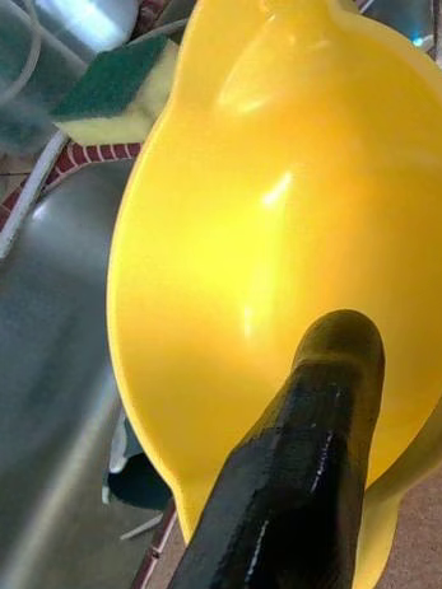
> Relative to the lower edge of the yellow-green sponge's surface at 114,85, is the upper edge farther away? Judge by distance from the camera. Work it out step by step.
Normal (right, down, forward): (-0.64, -0.43, -0.64)
Result: yes
